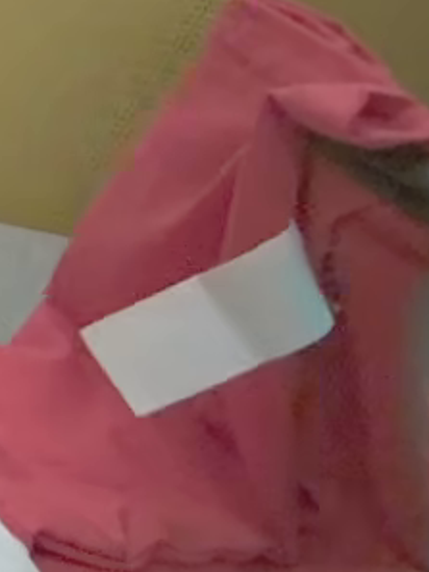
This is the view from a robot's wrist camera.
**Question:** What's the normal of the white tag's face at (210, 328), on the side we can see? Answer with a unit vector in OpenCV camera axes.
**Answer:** x=0.06, y=0.06, z=-1.00

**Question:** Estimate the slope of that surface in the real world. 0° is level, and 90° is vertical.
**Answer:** 77 degrees.

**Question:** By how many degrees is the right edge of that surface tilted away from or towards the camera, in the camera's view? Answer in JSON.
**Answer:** {"direction": "away", "degrees": 3}

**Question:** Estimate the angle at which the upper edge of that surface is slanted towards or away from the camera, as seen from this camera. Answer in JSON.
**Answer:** {"direction": "towards", "degrees": 5}

